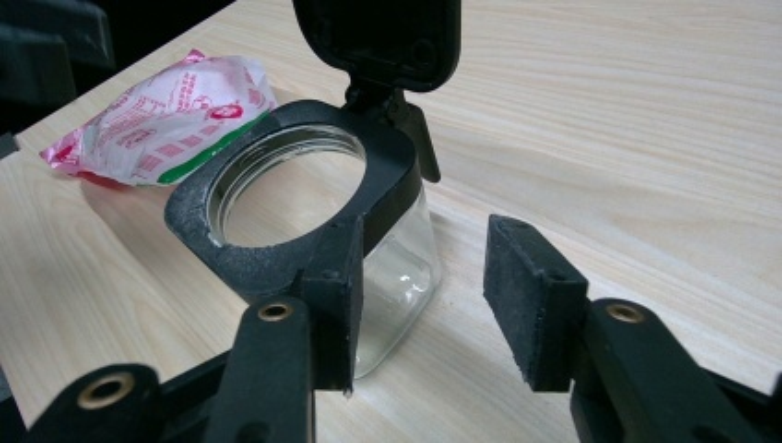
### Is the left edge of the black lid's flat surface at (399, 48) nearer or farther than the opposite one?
Farther

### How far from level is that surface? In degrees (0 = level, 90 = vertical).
77°

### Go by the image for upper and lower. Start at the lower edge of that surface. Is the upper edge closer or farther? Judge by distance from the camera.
Closer

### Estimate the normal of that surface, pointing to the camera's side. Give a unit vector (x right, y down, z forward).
[-0.67, 0.52, -0.53]

